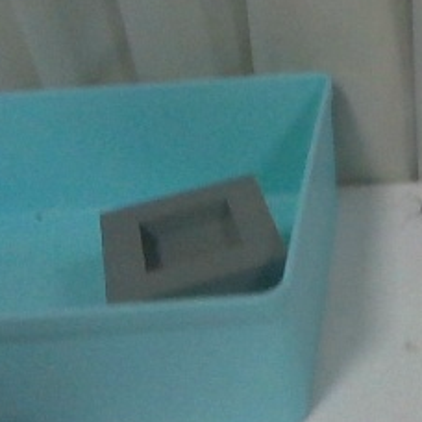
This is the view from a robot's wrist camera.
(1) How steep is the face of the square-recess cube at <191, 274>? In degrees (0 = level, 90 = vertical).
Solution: 1 deg
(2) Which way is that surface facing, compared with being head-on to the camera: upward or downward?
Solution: upward
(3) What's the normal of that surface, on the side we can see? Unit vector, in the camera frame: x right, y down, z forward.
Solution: [-0.22, -0.81, -0.55]
